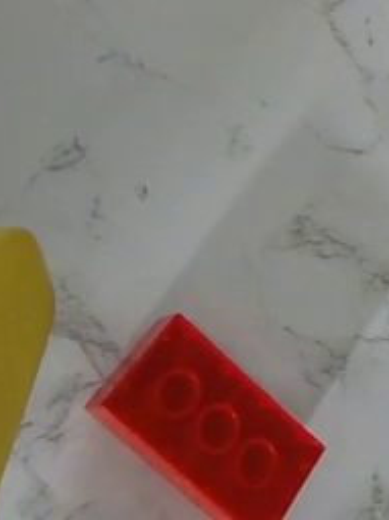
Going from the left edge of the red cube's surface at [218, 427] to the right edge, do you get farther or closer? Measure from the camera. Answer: Farther.
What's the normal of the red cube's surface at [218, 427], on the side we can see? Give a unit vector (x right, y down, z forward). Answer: (0.36, -0.16, -0.92)
